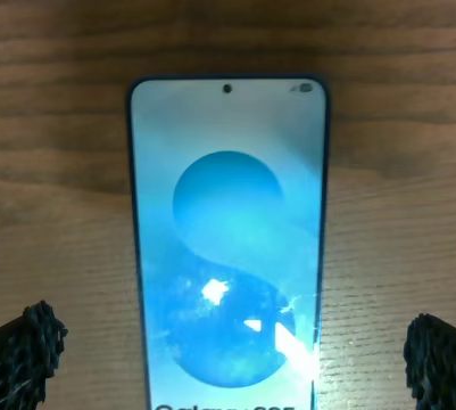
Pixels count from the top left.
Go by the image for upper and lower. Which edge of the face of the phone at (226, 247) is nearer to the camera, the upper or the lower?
Upper
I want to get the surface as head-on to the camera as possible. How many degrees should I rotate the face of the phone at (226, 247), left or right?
Turn it 2 deg right
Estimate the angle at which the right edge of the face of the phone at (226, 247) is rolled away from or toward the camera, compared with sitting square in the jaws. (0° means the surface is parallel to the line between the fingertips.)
1 deg toward
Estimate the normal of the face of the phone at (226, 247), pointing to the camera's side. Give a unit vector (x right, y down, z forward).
(-0.03, 0.22, -0.98)
